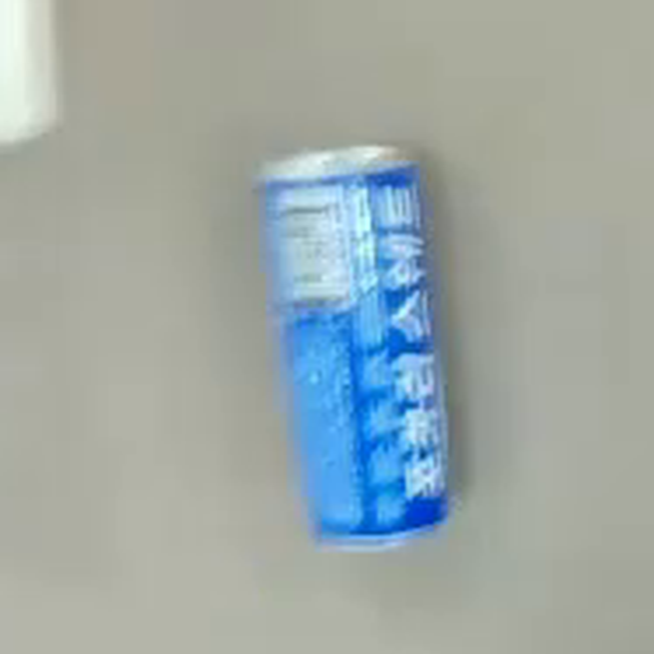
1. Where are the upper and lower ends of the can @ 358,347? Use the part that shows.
338,148 and 380,545
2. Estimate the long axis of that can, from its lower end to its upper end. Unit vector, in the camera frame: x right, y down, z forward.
(-0.11, -0.98, -0.18)
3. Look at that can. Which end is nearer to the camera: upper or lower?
the upper end
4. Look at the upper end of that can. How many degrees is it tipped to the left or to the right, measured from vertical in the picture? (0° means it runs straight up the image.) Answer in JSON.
{"direction": "left", "degrees": 6}
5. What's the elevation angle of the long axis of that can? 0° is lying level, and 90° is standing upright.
1°
